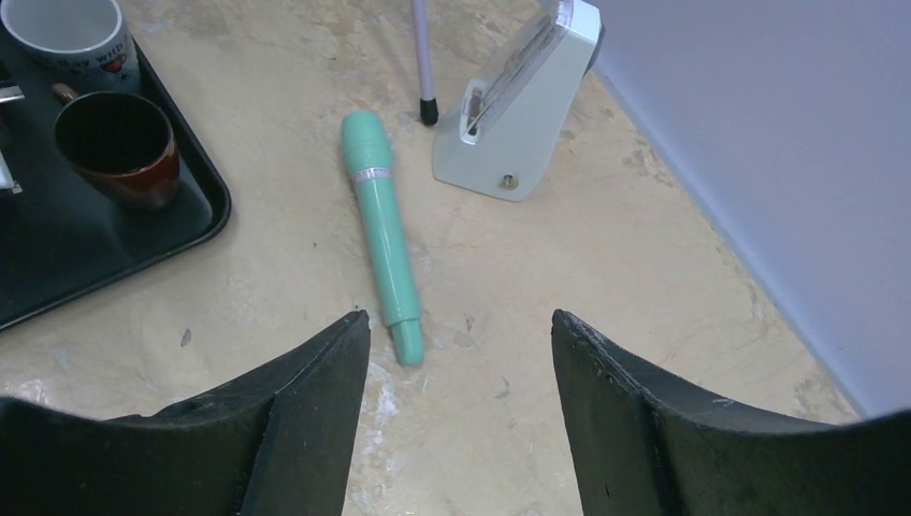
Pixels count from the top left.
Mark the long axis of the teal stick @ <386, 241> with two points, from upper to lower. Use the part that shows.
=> <357, 111> and <414, 366>
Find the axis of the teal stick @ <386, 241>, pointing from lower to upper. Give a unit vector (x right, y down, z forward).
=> (-0.24, -0.95, 0.19)
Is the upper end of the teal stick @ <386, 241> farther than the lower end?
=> yes
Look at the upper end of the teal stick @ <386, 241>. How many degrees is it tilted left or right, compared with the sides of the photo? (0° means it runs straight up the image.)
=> 13 deg left
